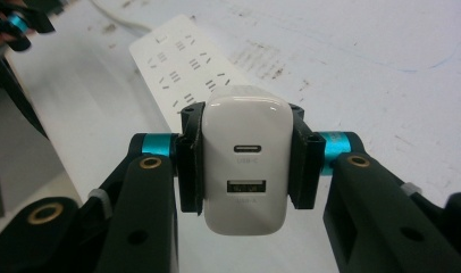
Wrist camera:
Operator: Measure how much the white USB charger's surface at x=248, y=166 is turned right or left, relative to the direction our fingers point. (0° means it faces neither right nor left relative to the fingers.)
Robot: left by 2 degrees
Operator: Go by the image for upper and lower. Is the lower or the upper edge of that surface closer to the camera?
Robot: the upper edge
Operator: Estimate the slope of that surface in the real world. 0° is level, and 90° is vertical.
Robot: 46 degrees
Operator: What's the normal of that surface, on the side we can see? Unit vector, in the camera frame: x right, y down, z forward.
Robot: [0.01, 0.23, -0.97]
